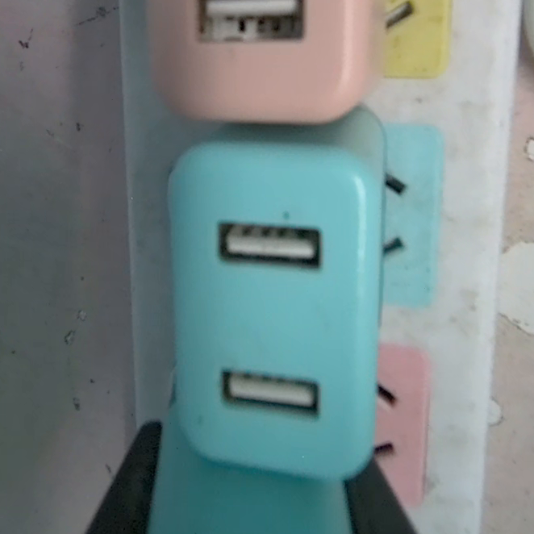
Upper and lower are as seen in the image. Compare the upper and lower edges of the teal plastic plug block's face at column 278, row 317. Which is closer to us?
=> the upper edge
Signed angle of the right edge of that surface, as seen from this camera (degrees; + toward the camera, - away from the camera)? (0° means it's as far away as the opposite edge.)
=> 9
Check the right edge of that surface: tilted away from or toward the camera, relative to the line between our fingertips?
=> toward the camera
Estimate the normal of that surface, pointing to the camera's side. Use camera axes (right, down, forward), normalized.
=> [-0.16, 0.37, -0.92]
